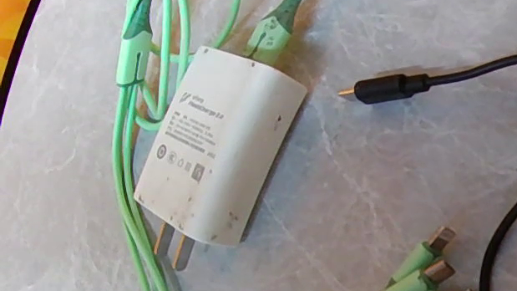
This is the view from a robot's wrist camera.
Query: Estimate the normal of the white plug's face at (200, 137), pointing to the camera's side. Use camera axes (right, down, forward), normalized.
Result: x=-0.58, y=-0.23, z=-0.78
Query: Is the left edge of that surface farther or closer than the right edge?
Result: Farther.
